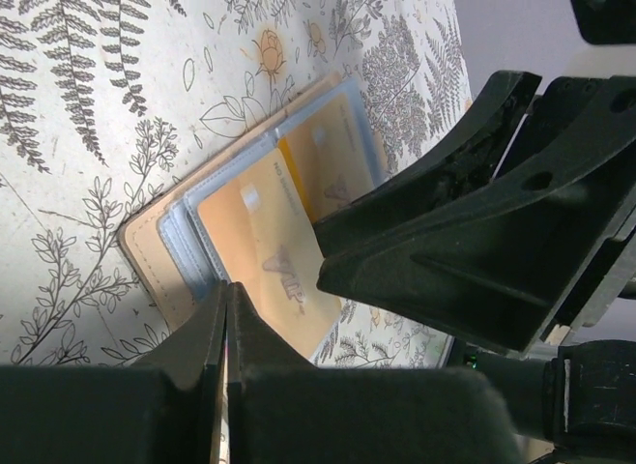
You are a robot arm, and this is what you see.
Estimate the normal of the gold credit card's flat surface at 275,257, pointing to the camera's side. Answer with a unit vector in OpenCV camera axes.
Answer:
(0.82, -0.06, -0.57)
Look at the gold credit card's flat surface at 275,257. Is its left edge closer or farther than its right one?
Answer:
closer
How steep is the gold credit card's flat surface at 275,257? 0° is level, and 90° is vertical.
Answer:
3°
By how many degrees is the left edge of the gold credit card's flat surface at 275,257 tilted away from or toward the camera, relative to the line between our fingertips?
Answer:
toward the camera by 44°
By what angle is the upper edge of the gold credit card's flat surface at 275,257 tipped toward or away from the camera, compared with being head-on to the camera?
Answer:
away from the camera by 2°
